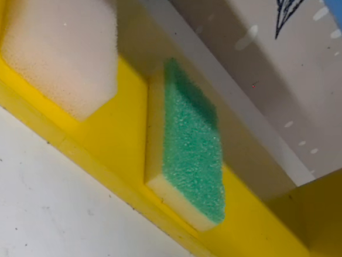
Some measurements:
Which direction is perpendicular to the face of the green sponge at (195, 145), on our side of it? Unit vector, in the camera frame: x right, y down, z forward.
[0.79, -0.47, -0.39]
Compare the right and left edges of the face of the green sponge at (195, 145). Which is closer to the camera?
Left
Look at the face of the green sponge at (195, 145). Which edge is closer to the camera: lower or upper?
Lower
